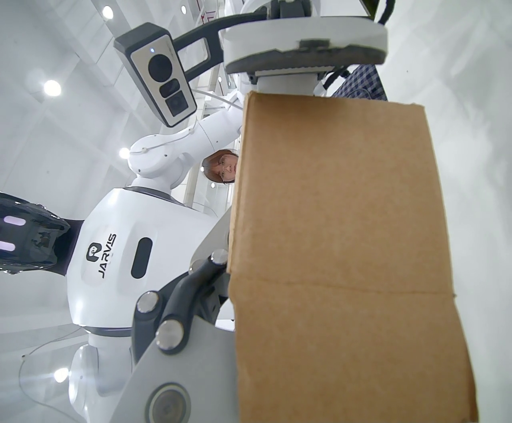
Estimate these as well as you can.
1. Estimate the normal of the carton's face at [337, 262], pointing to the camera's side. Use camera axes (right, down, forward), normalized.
(-0.02, -0.28, -0.96)
